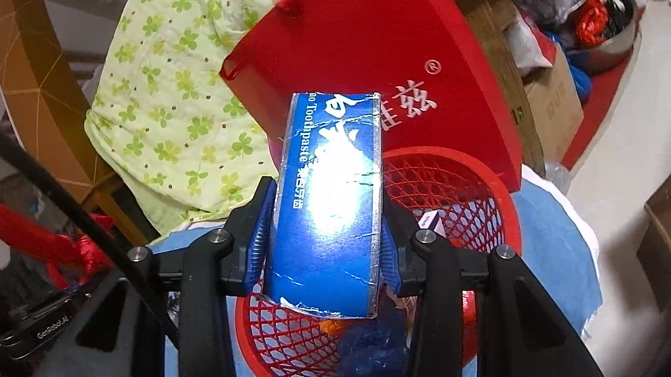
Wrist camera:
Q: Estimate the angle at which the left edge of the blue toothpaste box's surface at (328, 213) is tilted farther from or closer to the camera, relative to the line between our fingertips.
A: 7° farther
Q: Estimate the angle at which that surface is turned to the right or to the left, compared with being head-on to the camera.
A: 4° left
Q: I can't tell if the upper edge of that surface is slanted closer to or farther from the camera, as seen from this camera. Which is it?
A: Farther
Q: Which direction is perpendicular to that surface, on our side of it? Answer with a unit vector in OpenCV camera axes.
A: x=-0.06, y=-0.28, z=-0.96
